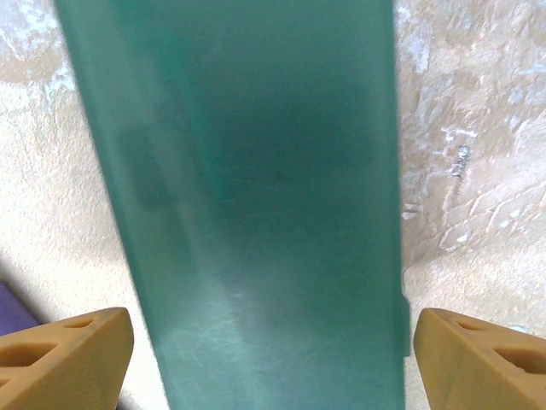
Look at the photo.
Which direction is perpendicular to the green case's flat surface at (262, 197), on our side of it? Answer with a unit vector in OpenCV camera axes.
x=-0.04, y=0.30, z=-0.95
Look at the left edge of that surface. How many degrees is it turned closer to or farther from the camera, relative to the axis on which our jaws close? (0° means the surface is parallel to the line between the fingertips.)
2° farther.
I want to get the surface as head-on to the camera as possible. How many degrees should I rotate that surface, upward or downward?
Turn it 16° up.
